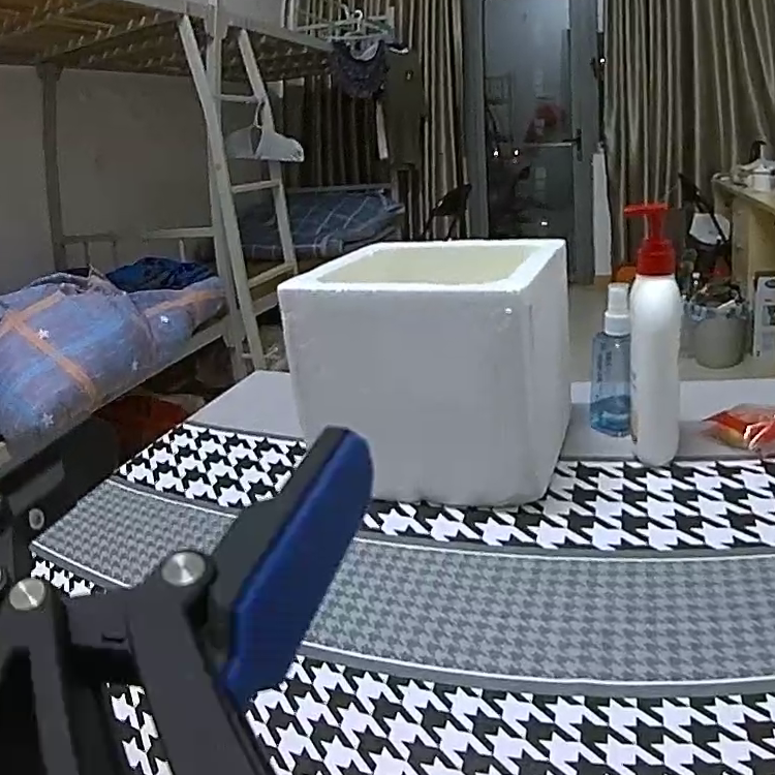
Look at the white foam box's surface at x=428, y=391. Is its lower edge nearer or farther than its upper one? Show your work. Normal (right, down, forward): (-0.39, 0.41, -0.82)
Result: Farther
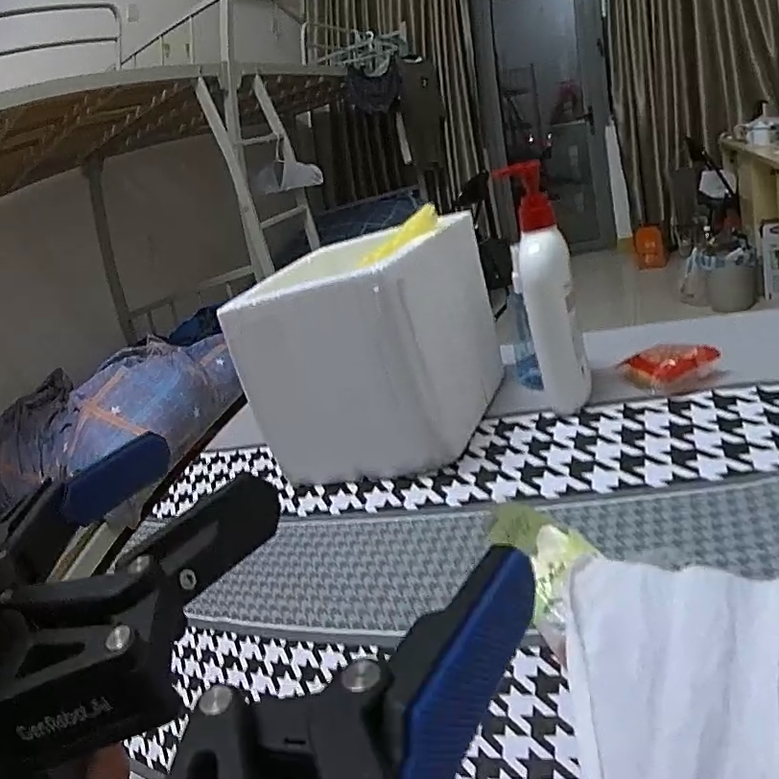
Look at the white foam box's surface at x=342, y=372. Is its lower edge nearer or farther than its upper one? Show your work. Normal (right, down, forward): (-0.40, 0.50, -0.77)
Result: Farther
